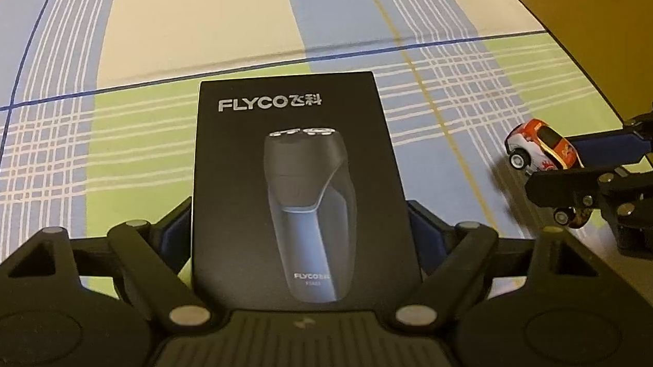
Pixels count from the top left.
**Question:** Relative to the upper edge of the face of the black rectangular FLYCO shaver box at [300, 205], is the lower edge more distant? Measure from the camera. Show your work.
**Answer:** Normal (right, down, forward): (0.05, -0.42, -0.91)
Result: No

